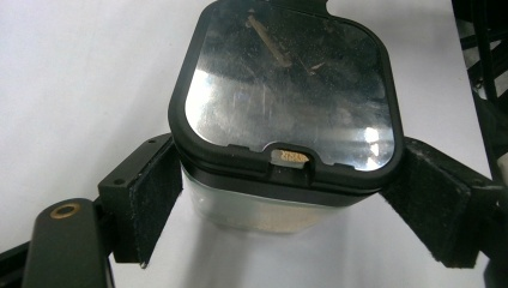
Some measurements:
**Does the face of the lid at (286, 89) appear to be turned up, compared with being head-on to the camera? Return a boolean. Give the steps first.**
Normal (right, down, forward): x=0.14, y=-0.41, z=-0.90
Result: true

